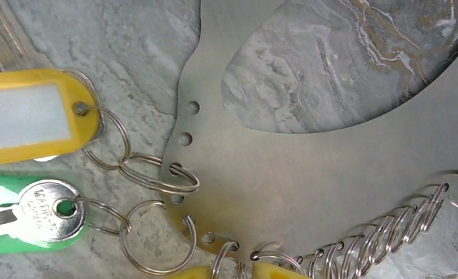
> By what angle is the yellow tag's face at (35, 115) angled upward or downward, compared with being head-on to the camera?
Down by 4°
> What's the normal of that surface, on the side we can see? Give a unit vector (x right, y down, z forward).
[0.26, 0.12, -0.96]
